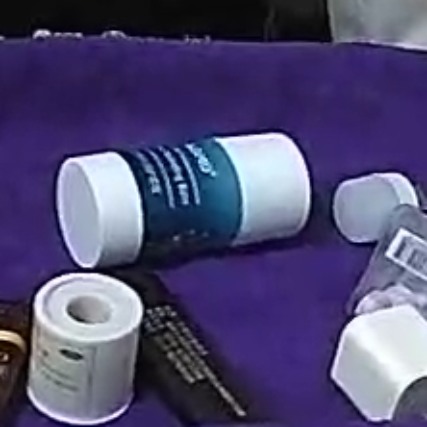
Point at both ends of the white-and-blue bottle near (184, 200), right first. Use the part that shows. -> (312, 180) and (56, 222)
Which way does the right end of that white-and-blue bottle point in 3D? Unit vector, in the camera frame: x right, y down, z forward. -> [0.89, -0.15, 0.43]
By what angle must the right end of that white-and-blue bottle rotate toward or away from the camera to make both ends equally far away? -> turn it 25° toward the camera
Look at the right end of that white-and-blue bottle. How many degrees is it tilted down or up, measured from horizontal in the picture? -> 9° up
